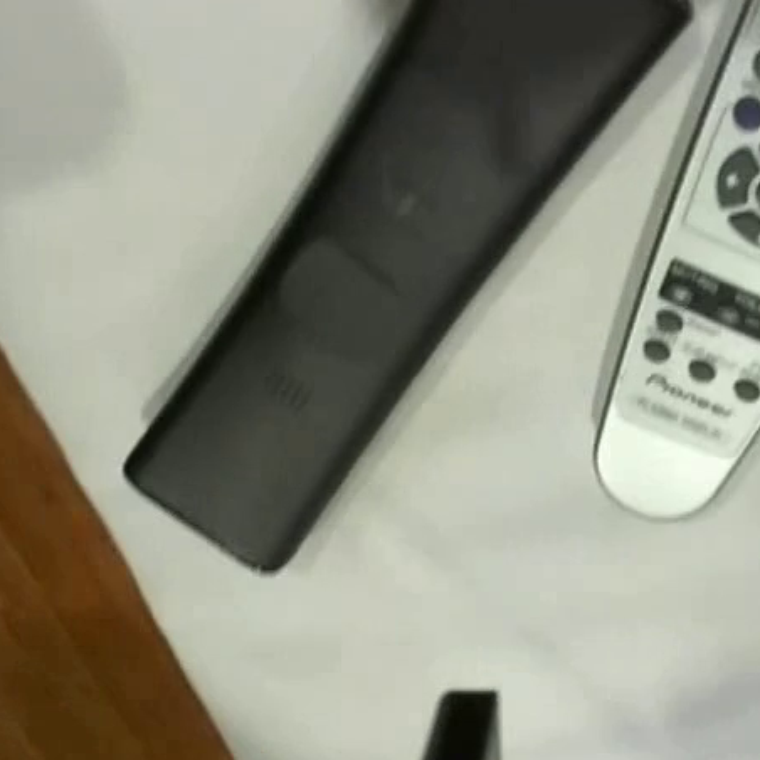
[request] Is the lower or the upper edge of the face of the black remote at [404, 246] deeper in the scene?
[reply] Lower
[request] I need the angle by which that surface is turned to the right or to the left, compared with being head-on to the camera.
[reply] Left by 19°
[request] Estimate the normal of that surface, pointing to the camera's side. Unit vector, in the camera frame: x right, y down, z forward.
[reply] (-0.32, 0.38, -0.87)
